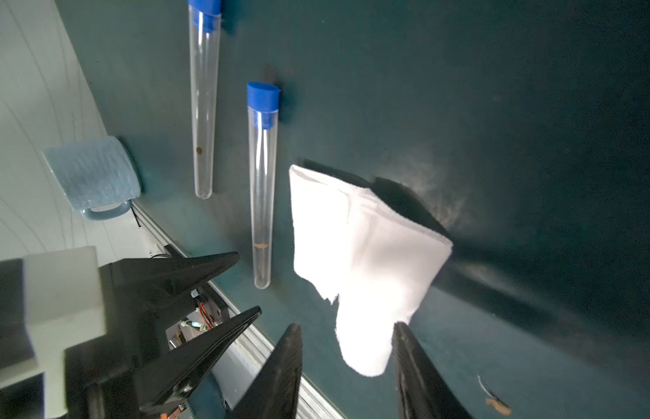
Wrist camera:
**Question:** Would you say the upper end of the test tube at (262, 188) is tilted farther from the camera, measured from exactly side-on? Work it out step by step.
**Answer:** Ends: upper (264, 83); lower (261, 289)
Axis, lower to upper (right, down, forward): x=0.17, y=-0.77, z=-0.62
Result: No.

